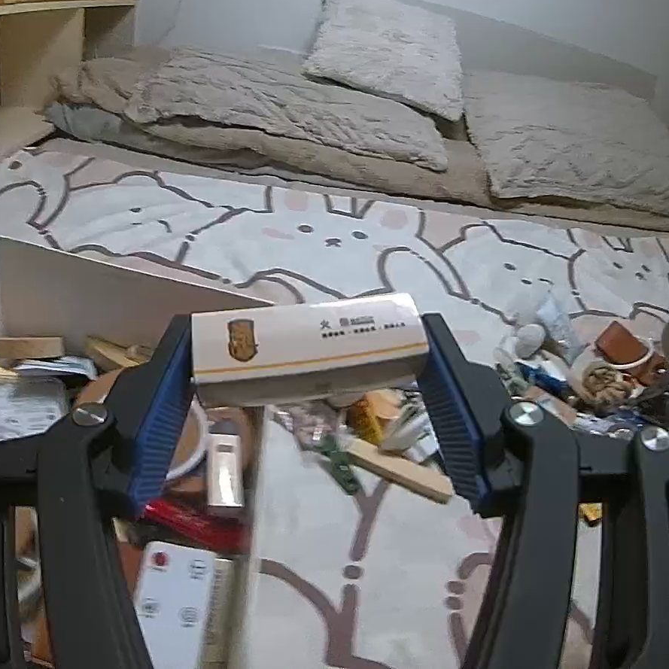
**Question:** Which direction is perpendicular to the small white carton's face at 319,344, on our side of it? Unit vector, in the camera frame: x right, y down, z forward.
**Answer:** (-0.01, -0.52, -0.86)

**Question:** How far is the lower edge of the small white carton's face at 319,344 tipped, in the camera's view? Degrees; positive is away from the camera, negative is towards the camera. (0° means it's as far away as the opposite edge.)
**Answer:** -30

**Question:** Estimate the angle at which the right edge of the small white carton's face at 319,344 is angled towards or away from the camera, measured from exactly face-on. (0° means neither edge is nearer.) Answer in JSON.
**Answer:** {"direction": "towards", "degrees": 2}

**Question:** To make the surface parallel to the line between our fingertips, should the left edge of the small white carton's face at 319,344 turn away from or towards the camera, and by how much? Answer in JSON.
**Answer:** {"turn": "towards", "degrees": 4}

